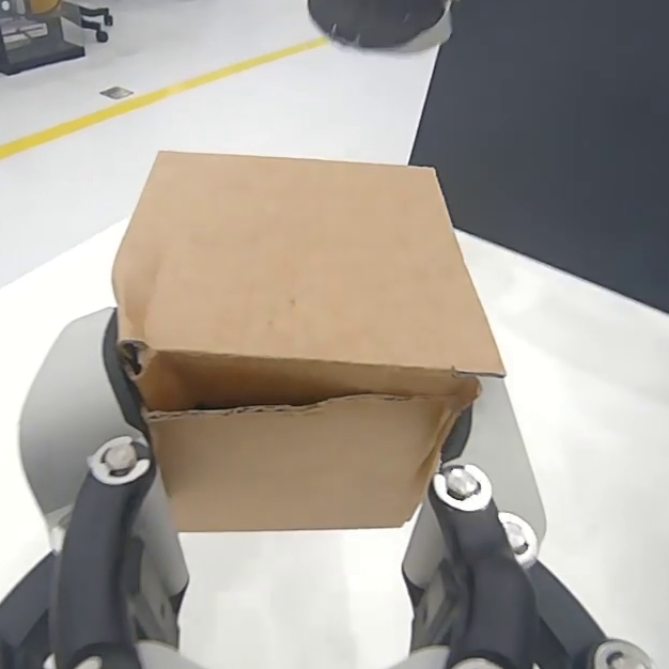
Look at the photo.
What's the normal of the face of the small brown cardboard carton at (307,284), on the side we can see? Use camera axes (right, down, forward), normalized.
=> [0.14, -0.68, -0.72]
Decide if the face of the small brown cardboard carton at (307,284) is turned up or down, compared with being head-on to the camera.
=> Up
